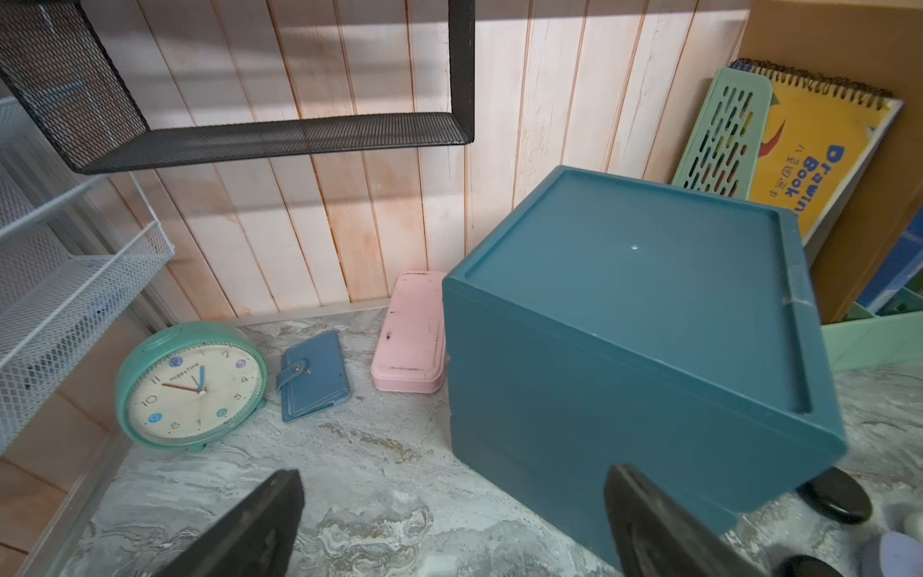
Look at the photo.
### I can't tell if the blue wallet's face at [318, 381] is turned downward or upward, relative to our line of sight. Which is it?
Up.

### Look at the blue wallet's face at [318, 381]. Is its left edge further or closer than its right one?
Further.

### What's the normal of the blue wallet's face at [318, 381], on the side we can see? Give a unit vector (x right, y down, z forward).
x=-0.10, y=-0.72, z=-0.68

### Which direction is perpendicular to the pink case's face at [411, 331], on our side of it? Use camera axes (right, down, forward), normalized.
x=-0.02, y=-0.76, z=-0.65

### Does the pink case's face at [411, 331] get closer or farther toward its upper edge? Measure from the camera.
Farther.

